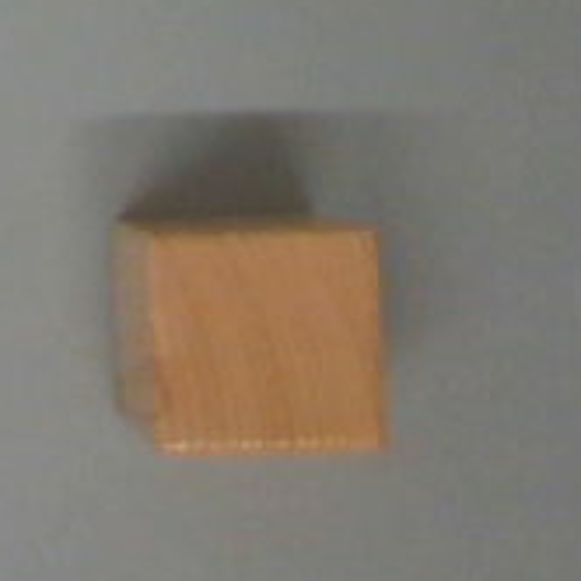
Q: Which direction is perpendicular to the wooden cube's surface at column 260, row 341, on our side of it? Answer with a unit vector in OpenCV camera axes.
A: x=0.24, y=0.09, z=-0.97
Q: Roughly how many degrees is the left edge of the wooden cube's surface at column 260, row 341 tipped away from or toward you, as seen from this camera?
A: 13 deg toward
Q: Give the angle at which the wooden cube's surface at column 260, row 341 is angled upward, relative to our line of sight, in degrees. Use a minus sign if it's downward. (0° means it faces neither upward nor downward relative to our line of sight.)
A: -7
